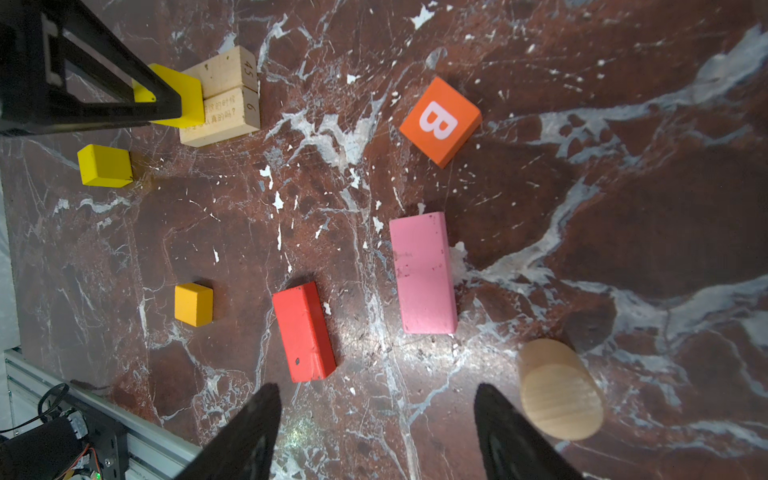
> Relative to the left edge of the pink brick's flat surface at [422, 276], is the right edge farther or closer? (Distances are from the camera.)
closer
